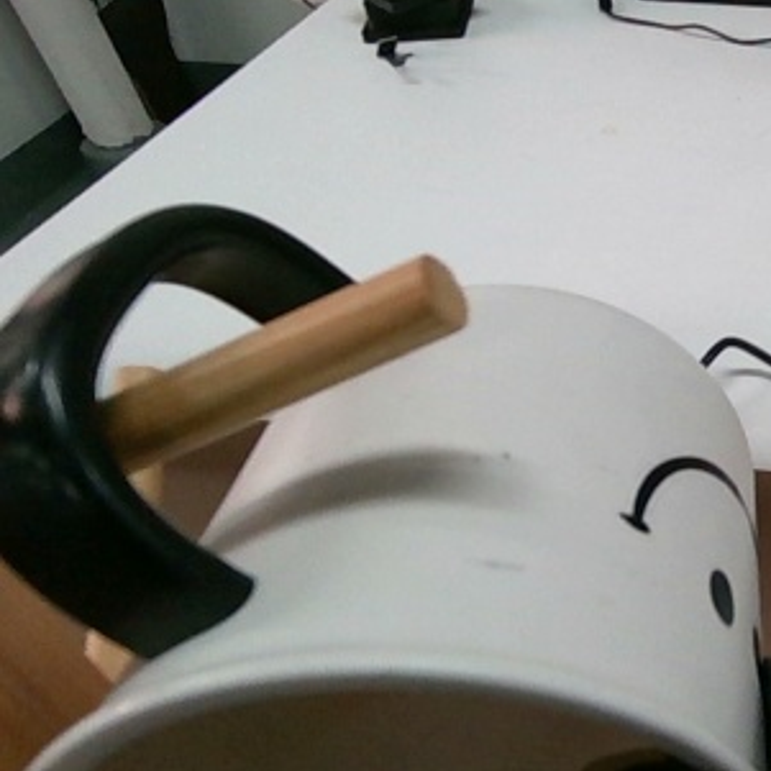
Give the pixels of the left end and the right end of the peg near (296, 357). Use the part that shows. (106, 442) and (460, 284)
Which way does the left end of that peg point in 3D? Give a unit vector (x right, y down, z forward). [-0.80, 0.37, 0.48]
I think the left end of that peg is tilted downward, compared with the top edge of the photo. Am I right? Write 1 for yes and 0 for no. 1
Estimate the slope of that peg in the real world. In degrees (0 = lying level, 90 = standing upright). 22°
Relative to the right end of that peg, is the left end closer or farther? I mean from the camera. farther
